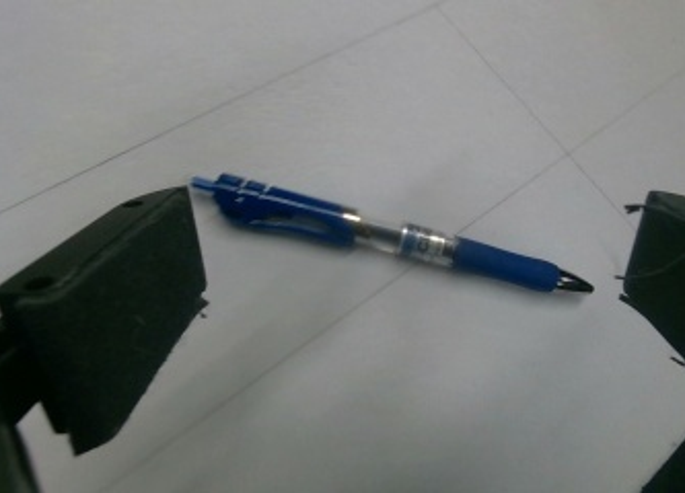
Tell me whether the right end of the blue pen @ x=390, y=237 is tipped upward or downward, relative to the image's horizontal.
Down
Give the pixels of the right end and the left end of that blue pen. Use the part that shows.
x=592, y=286 and x=190, y=189
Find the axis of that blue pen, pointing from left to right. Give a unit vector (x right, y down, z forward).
(0.97, 0.23, -0.02)
